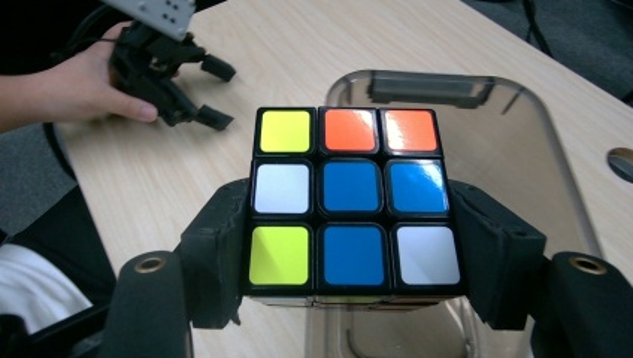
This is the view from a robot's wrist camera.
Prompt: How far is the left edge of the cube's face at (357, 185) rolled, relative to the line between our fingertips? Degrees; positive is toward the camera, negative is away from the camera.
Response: 0

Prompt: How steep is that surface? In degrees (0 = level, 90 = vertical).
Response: 5°

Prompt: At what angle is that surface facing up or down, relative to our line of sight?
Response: 24° up

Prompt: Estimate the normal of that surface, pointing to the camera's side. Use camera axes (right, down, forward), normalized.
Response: x=0.02, y=-0.42, z=-0.91

